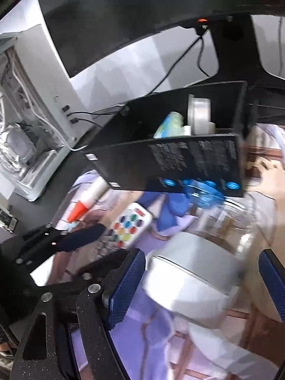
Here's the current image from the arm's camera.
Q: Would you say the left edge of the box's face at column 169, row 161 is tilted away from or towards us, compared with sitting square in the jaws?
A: away
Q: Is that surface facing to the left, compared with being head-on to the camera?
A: yes
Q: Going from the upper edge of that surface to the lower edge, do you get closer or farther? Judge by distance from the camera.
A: farther
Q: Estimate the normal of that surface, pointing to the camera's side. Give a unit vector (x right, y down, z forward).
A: (-0.40, 0.79, -0.45)
